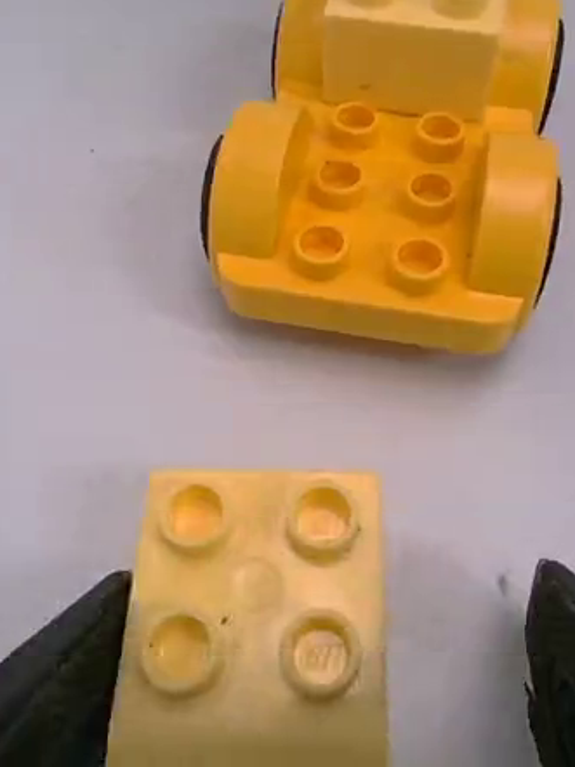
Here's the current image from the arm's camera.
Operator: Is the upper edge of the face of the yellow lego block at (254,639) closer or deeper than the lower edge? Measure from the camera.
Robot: Deeper.
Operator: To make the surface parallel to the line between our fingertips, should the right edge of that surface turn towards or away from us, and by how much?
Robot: Turn it towards us by 3 degrees.
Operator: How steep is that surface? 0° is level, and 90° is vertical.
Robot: 2 degrees.
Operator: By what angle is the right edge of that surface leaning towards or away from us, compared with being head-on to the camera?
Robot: Towards by 3 degrees.
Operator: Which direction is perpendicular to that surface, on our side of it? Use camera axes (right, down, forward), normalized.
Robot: x=0.00, y=-0.49, z=-0.87
